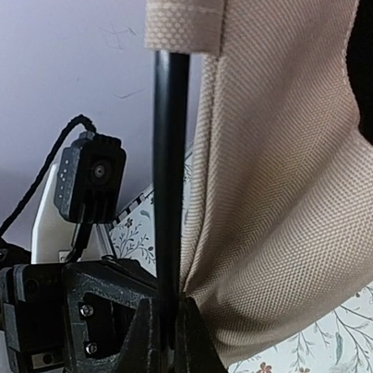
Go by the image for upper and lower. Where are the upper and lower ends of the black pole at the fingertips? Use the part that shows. (170, 51) and (167, 348)
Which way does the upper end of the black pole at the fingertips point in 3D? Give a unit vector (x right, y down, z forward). x=0.03, y=-0.85, z=-0.53
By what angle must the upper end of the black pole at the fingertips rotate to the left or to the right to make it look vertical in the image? turn it left by 1°
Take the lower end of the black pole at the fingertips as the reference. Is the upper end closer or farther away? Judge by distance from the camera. closer
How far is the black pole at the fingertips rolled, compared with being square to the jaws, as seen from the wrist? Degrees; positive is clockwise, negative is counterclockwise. 1
